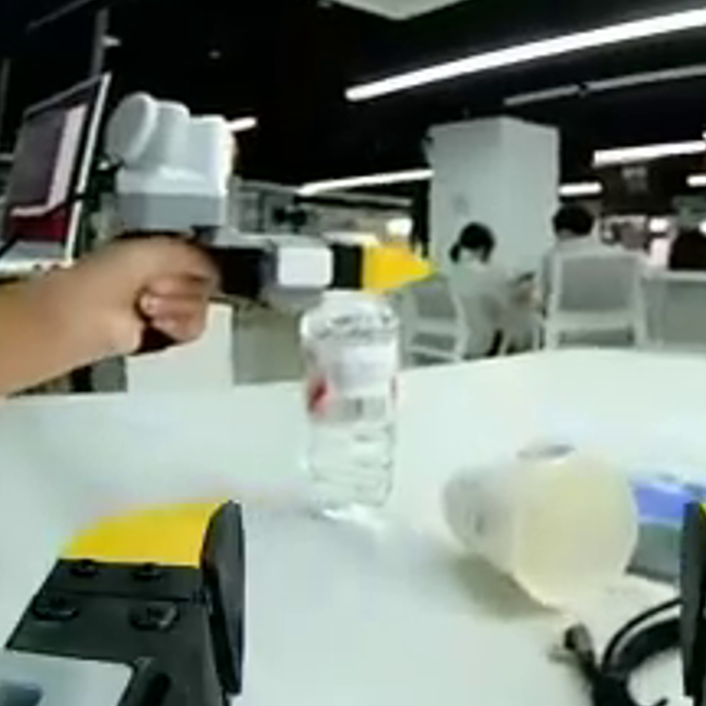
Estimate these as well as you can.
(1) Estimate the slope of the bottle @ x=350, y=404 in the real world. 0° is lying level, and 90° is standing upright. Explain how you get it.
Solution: Ends: upper x=355, y=293; lower x=347, y=515
Axis, lower to upper (right, down, forward): (0.05, -0.98, -0.21)
Up: (0.01, -0.99, -0.13)
Result: 84 degrees
